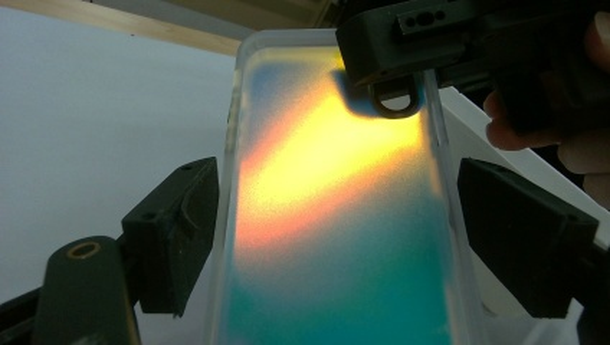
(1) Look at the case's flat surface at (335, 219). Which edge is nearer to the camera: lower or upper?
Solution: the lower edge
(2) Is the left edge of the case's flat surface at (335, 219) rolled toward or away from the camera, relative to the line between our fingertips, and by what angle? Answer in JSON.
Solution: {"direction": "away", "degrees": 2}
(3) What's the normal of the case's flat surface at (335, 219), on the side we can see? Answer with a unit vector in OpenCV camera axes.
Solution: (-0.03, -0.48, -0.87)
